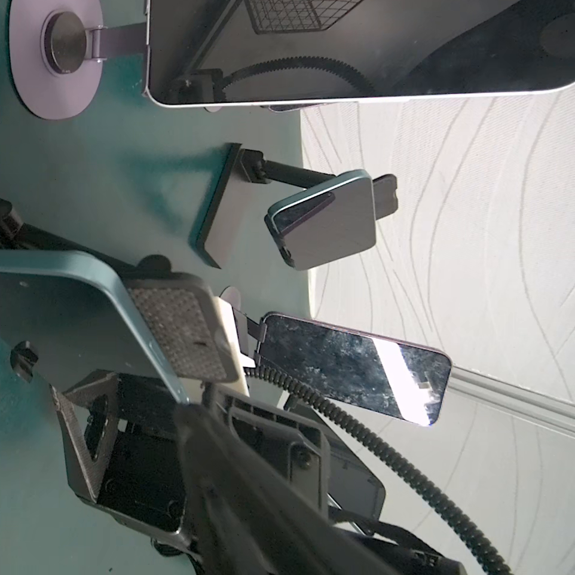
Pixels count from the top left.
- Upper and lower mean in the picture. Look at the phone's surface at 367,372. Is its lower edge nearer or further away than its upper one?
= further away
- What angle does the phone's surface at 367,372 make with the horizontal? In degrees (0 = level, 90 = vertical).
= 67°
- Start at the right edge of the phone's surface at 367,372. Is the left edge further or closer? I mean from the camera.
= closer
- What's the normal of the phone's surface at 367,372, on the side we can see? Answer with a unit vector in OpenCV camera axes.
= [0.12, 0.24, -0.96]
